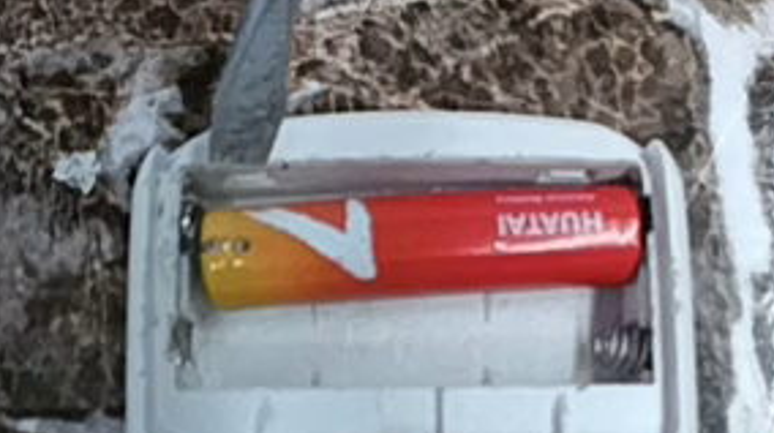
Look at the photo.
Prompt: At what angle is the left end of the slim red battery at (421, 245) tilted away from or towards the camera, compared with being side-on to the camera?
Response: 2° towards the camera.

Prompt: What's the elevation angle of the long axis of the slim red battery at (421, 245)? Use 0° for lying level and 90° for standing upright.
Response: 3°.

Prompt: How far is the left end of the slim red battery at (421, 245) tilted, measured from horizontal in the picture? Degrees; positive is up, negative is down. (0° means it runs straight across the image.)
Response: -3

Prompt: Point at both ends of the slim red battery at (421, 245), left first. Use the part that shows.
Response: (199, 262) and (643, 236)

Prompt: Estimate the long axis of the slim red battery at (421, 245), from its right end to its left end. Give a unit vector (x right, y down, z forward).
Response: (-1.00, 0.06, -0.01)

